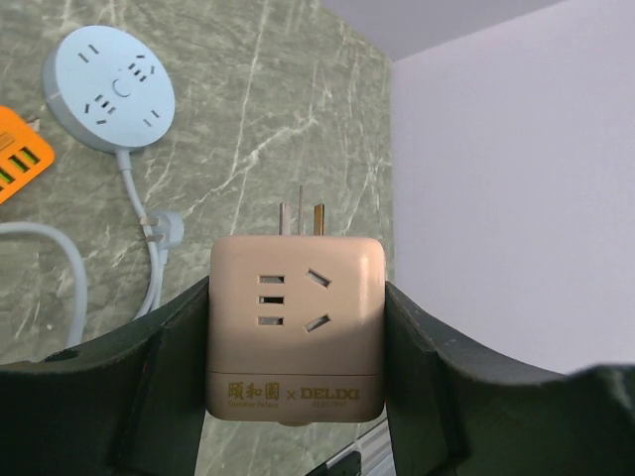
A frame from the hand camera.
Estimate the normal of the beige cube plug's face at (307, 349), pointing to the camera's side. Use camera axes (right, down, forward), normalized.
(0.02, -0.13, -0.99)
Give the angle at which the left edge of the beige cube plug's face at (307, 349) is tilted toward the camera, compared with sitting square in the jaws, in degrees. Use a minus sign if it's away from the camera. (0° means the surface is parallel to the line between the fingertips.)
2
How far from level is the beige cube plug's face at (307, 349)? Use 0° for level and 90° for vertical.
50 degrees.
